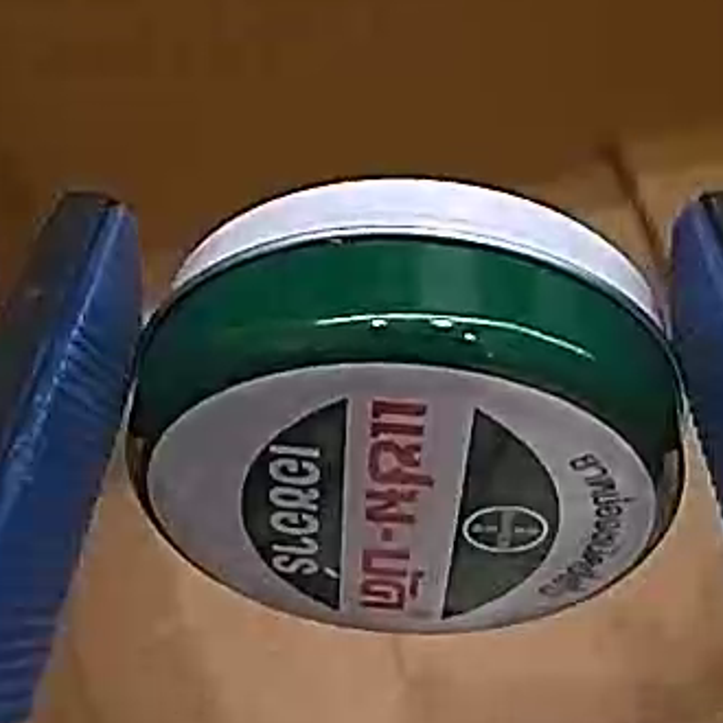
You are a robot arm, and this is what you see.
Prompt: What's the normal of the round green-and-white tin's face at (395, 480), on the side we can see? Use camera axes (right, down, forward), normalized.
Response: (-0.07, 0.74, -0.67)

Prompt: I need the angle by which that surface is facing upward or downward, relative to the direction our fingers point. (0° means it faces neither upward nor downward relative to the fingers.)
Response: Down by 12 degrees

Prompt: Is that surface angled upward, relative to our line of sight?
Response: No

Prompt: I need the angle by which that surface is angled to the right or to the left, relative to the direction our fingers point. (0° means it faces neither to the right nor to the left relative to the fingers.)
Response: Left by 3 degrees

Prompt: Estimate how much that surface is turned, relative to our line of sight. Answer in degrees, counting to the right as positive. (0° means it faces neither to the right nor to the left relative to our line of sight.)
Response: -5

